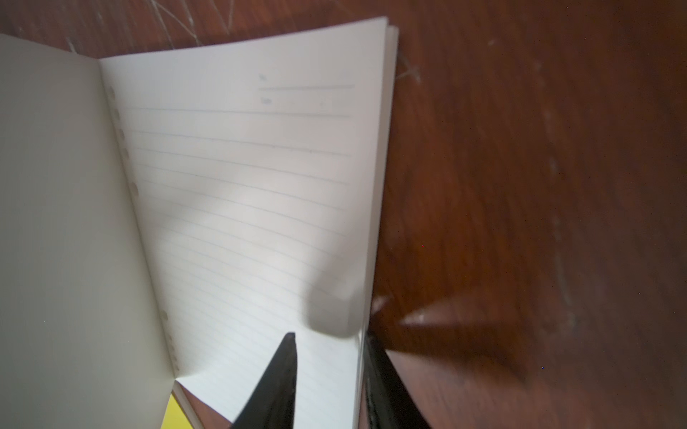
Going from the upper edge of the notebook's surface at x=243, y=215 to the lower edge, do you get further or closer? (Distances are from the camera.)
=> Further
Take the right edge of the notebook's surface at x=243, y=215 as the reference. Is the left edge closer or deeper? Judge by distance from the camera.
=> Deeper
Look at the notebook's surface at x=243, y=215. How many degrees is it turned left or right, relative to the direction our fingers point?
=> 24 degrees left
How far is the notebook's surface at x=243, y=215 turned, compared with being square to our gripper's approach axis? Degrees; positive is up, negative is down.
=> 7
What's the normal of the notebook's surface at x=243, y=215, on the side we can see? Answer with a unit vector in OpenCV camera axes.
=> (-0.37, 0.31, -0.87)
